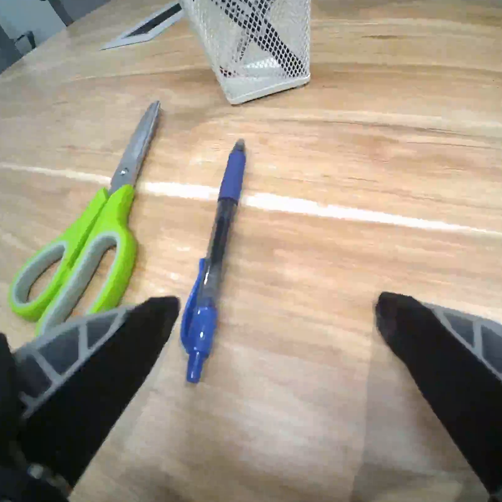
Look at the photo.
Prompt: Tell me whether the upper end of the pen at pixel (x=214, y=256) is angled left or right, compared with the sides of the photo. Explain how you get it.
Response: Ends: upper (x=242, y=139); lower (x=186, y=381)
Result: Right.

